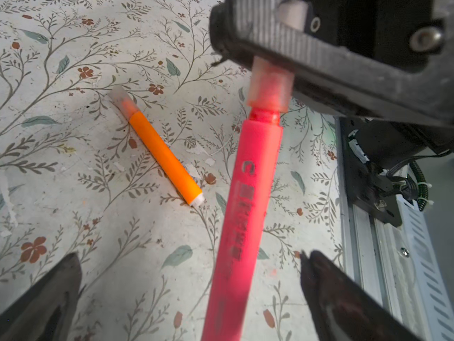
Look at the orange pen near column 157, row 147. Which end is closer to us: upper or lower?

The lower end.

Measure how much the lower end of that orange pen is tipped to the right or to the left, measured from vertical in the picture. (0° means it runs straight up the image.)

36° to the right.

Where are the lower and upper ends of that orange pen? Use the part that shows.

column 200, row 205 and column 113, row 88

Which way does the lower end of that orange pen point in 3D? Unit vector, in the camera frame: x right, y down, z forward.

(0.66, 0.75, -0.09)

